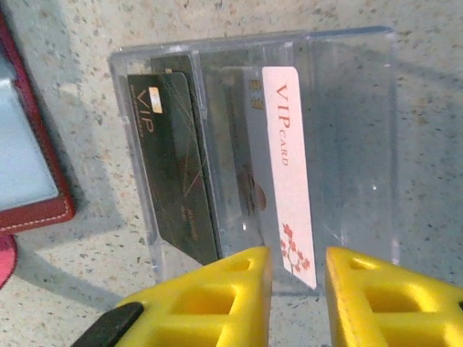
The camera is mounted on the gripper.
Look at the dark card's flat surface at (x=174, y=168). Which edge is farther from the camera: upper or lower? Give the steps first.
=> Normal (right, down, forward): [-0.77, 0.32, -0.55]
Result: the lower edge
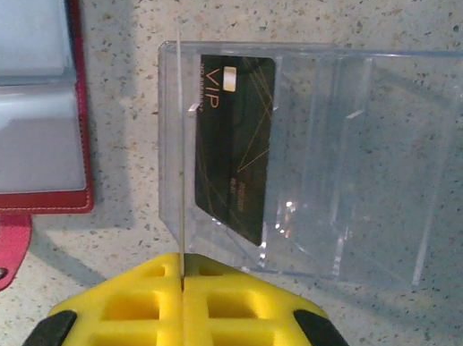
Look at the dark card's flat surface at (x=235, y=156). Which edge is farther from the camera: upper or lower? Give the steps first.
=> Normal (right, down, forward): [-0.68, 0.20, -0.70]
Result: the lower edge
